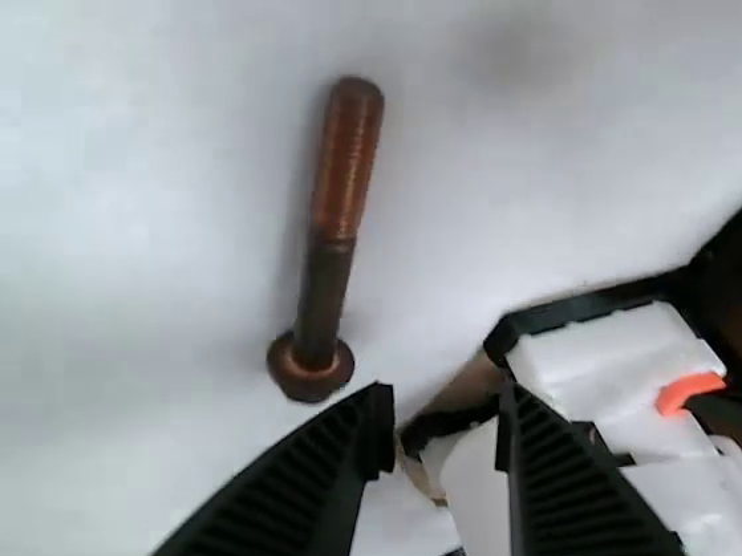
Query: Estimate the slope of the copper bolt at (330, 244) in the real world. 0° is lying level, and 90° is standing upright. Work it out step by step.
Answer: Ends: upper (357, 77); lower (304, 402)
Axis, lower to upper (right, down, forward): (0.18, -0.74, -0.65)
Up: (0.27, 0.68, -0.68)
Result: 1 degree
